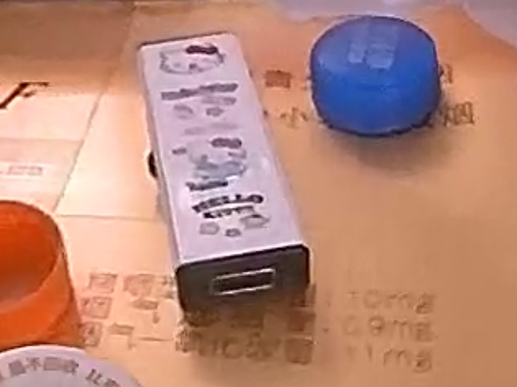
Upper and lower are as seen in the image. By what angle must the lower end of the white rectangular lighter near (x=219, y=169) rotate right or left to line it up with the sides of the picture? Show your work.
Ends: lower (x=252, y=304); upper (x=184, y=33)
Result: turn it left by 14°
